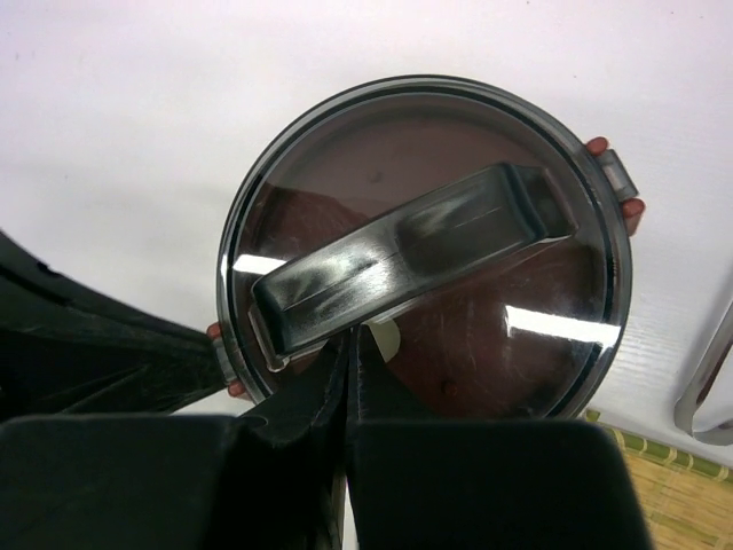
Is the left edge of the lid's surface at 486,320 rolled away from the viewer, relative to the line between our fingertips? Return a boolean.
true
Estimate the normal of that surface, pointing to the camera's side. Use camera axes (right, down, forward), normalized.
(-0.16, -0.01, -0.99)
